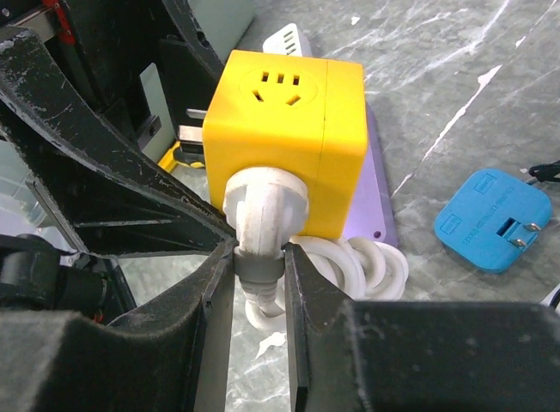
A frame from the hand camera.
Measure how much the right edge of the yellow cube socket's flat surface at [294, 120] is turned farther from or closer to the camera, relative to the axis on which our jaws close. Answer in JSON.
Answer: {"direction": "farther", "degrees": 3}
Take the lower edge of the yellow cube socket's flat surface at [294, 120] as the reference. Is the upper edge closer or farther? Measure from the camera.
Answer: Farther
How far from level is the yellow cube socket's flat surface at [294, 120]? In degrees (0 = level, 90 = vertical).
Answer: 39 degrees
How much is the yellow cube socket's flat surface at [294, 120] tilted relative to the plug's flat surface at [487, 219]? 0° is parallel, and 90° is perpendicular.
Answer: 40 degrees
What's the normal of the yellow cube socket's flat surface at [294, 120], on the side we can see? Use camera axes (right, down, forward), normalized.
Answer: (0.05, -0.62, -0.78)
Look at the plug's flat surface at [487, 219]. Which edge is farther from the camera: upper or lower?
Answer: Upper
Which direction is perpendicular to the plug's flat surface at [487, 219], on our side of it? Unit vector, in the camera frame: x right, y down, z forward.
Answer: (-0.56, -0.33, -0.76)
